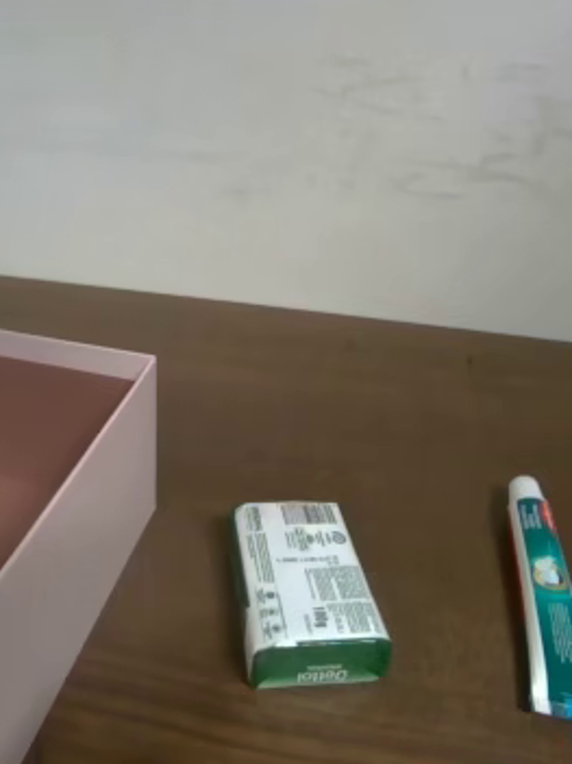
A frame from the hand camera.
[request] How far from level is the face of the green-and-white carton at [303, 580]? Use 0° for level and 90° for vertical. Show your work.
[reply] Normal (right, down, forward): x=0.06, y=-0.87, z=-0.50
Up: x=0.10, y=-0.87, z=-0.48
Result: 2°
